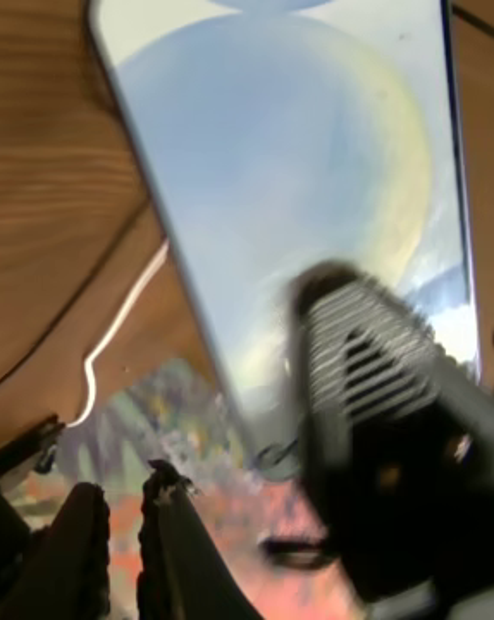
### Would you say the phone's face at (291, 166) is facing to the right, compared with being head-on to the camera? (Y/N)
Y

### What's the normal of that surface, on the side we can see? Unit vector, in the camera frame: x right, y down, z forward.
x=0.47, y=0.30, z=-0.83

